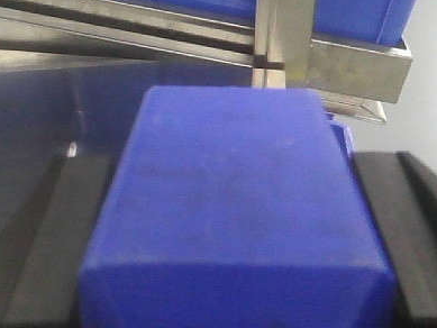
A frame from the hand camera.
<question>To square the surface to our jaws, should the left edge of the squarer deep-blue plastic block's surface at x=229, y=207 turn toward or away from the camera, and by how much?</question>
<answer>turn it toward the camera by 1 degree</answer>
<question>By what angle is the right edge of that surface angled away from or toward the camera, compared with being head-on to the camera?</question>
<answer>0 degrees</answer>
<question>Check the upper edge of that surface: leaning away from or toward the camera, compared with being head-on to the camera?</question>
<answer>away from the camera</answer>
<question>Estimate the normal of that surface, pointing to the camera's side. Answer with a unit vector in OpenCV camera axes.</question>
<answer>(0.00, -0.88, -0.48)</answer>
